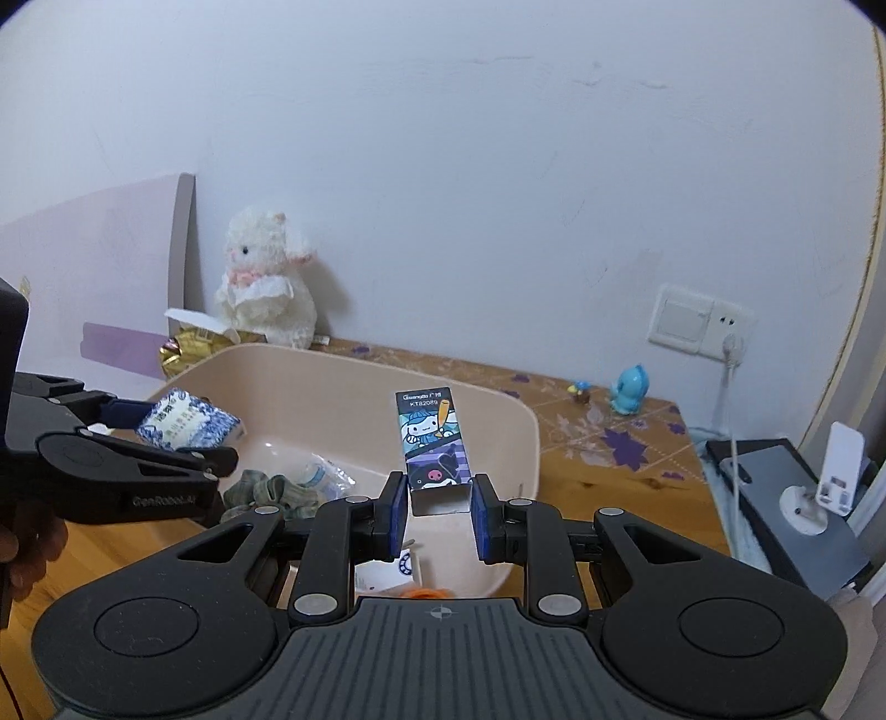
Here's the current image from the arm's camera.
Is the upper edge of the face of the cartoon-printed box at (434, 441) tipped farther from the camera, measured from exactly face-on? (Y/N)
Y
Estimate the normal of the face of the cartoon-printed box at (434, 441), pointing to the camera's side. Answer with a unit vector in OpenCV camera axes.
(-0.04, -0.78, -0.63)
